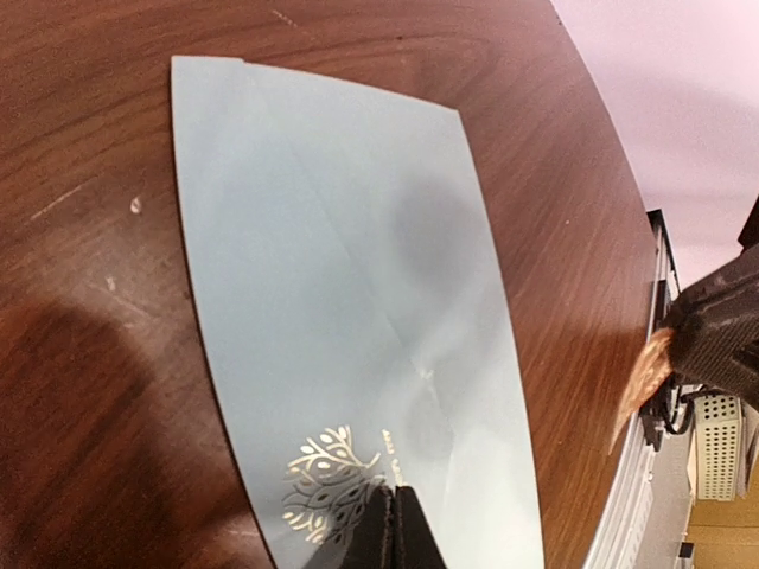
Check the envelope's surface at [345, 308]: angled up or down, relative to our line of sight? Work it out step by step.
Normal (right, down, forward): x=0.64, y=-0.17, z=-0.75
Result: up
